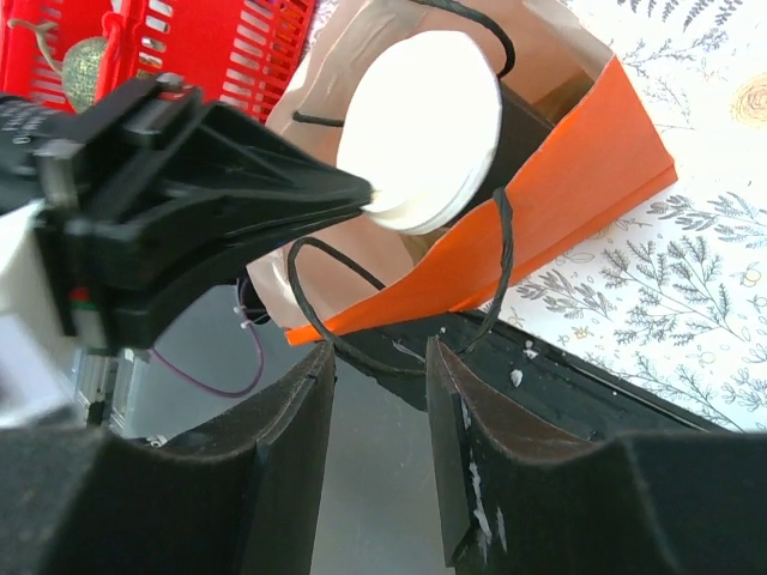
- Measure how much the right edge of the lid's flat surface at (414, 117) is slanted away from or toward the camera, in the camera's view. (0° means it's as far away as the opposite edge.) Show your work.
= Normal (right, down, forward): x=-0.71, y=0.01, z=-0.71
Result: 43 degrees toward the camera
